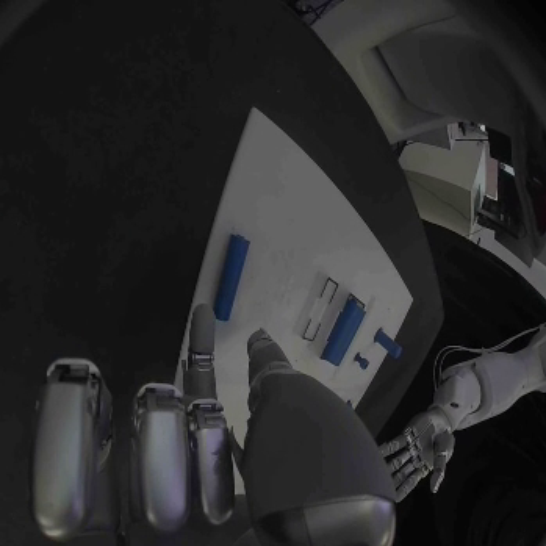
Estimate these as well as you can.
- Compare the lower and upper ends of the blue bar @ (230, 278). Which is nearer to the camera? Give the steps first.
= Ends: upper (241, 236); lower (219, 319)
Axis, lower to upper (right, down, forward): (0.37, -0.93, -0.08)
Result: The upper end
